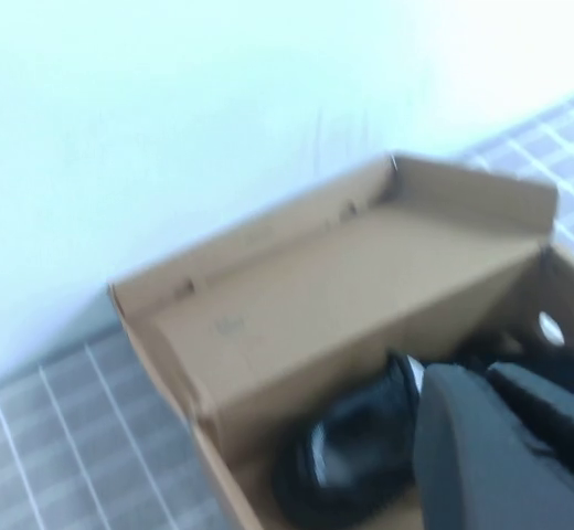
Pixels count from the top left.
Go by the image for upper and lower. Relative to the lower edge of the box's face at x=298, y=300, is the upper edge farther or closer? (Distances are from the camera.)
Farther.
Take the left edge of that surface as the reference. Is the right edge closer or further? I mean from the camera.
Closer.
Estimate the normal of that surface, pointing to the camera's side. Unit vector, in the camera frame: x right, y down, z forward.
[-0.29, -0.85, -0.43]
